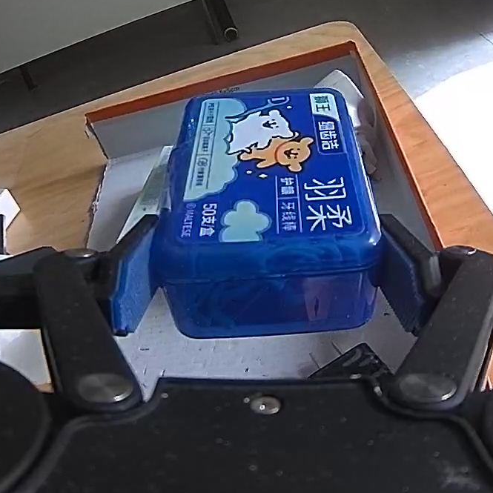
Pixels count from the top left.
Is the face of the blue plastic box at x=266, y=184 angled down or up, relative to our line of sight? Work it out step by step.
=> Normal (right, down, forward): (-0.07, -0.65, -0.76)
Result: Up
